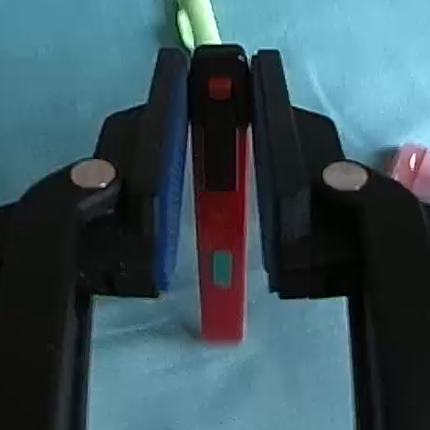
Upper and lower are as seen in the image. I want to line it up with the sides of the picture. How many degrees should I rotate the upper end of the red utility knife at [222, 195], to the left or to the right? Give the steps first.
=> Ends: upper [218, 45]; lower [226, 342]
Result: turn it 2° right
